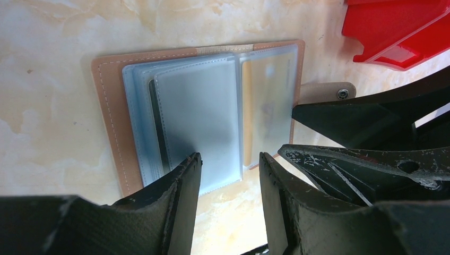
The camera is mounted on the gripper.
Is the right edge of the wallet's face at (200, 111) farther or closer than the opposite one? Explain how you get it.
Normal (right, down, forward): [0.58, 0.31, -0.76]
Result: Farther
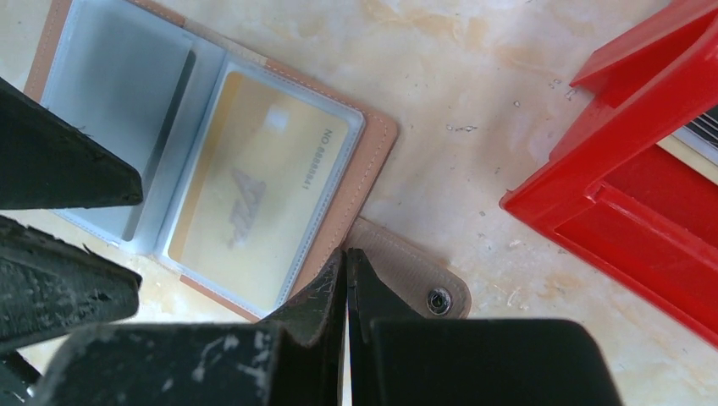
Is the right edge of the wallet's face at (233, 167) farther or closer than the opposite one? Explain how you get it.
Normal (right, down, forward): [-0.14, 0.17, -0.98]
Result: Closer
